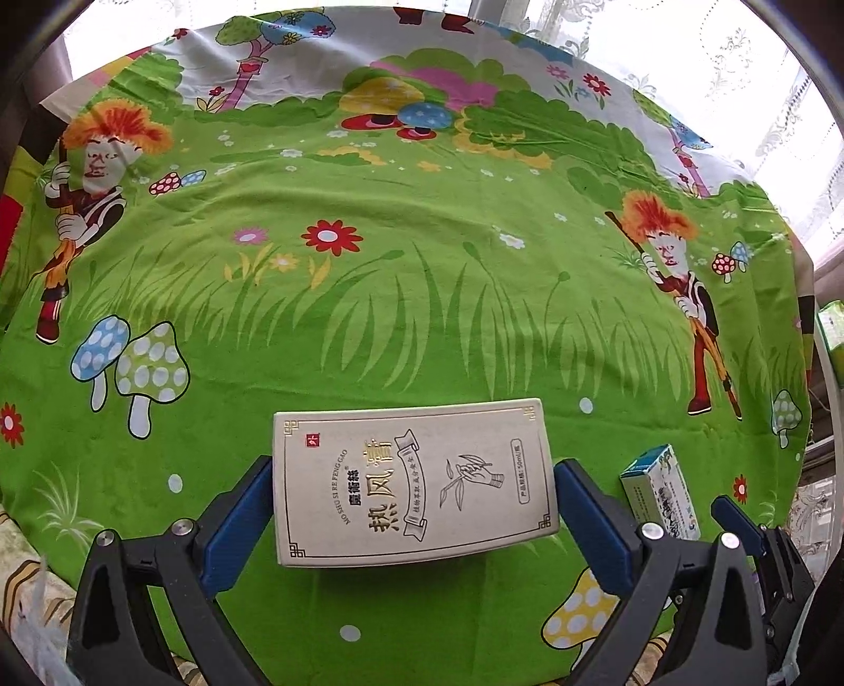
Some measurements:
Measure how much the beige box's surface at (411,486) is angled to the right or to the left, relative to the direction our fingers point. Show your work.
Normal (right, down, forward): (0.12, -0.48, -0.87)
Fingers: (-0.03, -0.20, 0.98)
Result: right by 7°
